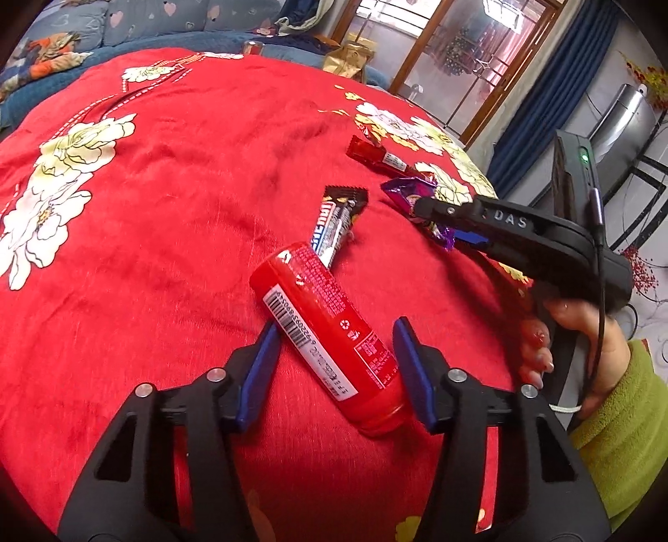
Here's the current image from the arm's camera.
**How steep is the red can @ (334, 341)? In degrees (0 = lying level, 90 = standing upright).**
8°

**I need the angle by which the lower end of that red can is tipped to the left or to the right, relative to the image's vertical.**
33° right

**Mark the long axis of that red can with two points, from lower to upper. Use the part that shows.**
(394, 428) and (277, 251)

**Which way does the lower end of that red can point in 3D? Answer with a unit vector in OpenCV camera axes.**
[0.54, 0.83, -0.15]

